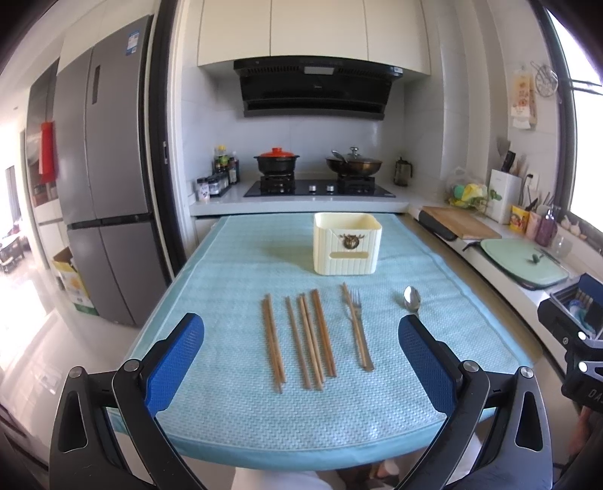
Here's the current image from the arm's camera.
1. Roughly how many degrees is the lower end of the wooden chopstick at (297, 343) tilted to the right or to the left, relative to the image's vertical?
13° right
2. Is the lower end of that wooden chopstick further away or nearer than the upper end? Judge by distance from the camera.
Nearer
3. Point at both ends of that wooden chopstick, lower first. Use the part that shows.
(308, 389) and (287, 296)
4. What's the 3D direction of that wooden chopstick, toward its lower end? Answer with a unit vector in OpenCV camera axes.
(0.18, 0.41, -0.89)
